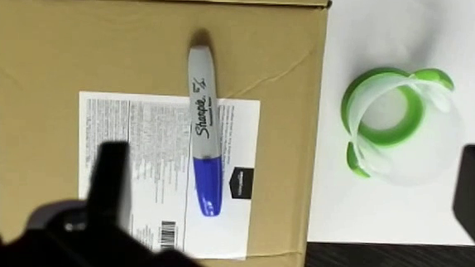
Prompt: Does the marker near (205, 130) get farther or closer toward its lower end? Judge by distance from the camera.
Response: farther

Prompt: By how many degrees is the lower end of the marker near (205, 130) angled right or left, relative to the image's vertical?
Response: right by 4 degrees

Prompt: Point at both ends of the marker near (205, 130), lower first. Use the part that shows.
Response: (211, 216) and (199, 45)

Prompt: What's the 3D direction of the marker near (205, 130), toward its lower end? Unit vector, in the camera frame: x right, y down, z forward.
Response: [0.05, 0.95, 0.31]

